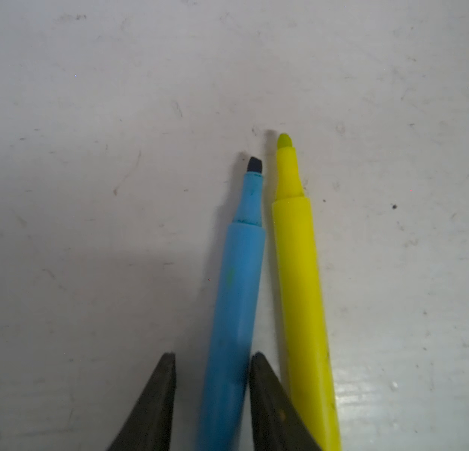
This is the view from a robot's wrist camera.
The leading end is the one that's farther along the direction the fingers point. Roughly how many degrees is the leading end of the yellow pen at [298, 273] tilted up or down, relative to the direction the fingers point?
56 degrees up
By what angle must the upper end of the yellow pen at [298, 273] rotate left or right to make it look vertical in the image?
Turn it 7 degrees right
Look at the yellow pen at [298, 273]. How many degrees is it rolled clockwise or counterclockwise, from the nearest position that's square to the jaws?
6 degrees counterclockwise
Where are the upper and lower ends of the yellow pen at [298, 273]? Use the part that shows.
[282, 134] and [319, 450]
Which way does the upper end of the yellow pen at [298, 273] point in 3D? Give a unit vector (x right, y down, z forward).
(-0.10, -0.99, 0.10)
